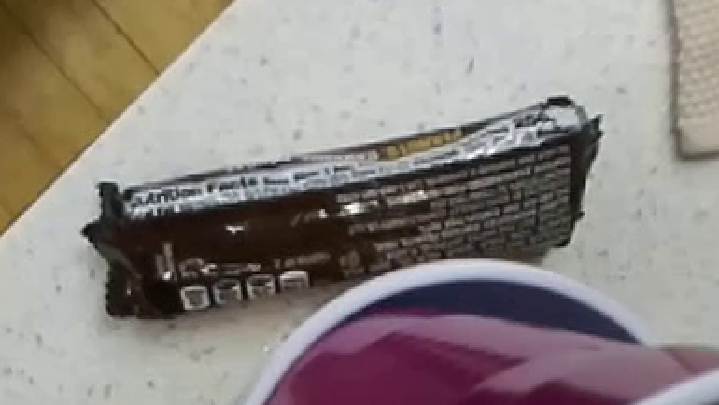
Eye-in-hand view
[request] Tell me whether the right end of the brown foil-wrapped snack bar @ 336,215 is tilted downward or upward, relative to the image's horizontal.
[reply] up
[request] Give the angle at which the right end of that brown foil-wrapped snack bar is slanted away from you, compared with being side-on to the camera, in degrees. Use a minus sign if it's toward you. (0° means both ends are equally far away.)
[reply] 6
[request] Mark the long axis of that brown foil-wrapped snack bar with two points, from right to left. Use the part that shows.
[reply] 604,168 and 88,258
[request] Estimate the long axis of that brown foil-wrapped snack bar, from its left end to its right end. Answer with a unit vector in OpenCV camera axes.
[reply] x=0.98, y=-0.14, z=0.12
